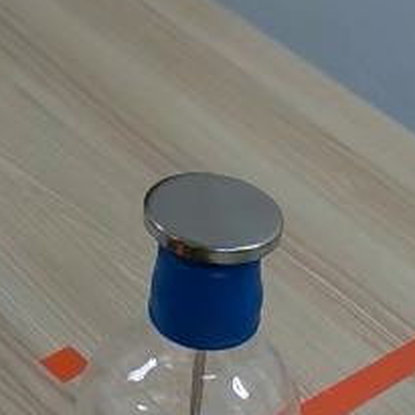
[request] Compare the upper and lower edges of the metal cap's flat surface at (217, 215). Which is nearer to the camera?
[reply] lower
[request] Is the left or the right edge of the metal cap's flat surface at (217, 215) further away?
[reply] right
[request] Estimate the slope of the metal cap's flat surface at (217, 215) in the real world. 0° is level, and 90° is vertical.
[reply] 1 degree
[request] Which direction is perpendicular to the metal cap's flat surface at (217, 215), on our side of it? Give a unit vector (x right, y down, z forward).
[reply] (0.10, -0.83, -0.55)
